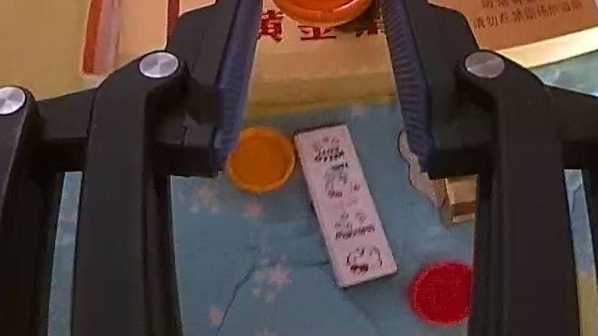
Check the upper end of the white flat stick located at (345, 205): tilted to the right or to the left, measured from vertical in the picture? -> left
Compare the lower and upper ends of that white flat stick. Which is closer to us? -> lower
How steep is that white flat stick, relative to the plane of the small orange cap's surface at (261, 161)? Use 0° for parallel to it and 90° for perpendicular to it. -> 12°
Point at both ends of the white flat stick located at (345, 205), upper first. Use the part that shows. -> (319, 126) and (372, 281)
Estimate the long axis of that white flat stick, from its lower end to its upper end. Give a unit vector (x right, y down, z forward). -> [-0.25, -0.94, 0.24]
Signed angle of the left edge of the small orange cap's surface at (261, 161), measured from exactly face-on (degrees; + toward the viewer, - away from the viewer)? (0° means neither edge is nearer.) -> 4
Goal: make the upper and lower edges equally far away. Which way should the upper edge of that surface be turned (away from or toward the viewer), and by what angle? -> turn it 5° toward the viewer
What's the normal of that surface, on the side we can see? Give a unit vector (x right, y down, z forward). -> [0.14, -0.07, -0.99]
